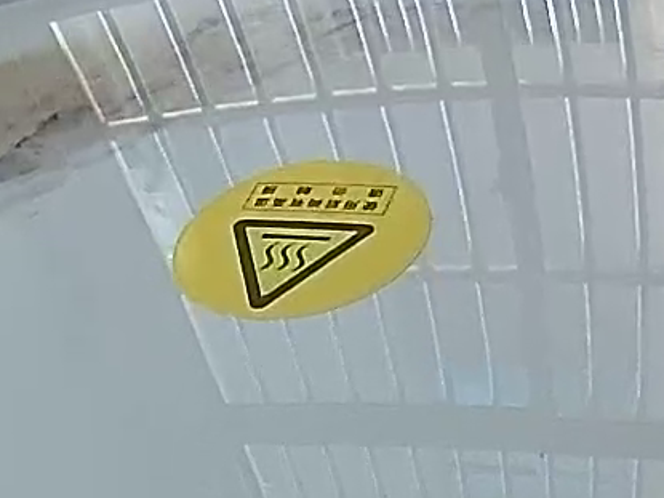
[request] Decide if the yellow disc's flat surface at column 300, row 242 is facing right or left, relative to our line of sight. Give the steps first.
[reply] Normal (right, down, forward): [-0.21, -0.79, -0.57]
Result: left
